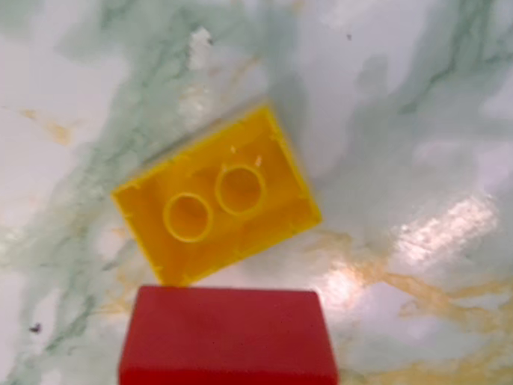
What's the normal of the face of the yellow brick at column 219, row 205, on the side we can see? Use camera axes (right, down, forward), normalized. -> (-0.07, 0.27, -0.96)
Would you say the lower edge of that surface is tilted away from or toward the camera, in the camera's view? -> away from the camera
